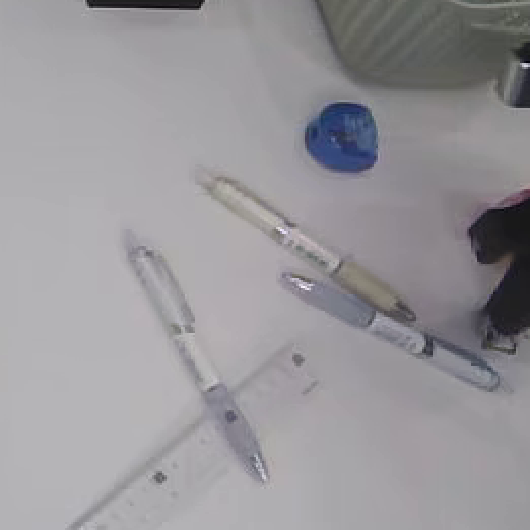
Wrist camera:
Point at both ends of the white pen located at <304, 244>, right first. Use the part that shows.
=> <416, 318> and <196, 172>
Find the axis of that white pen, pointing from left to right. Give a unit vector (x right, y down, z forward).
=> [0.82, 0.55, 0.15]
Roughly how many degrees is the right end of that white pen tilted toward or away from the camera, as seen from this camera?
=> away by 10°
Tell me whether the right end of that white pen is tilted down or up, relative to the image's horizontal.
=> down
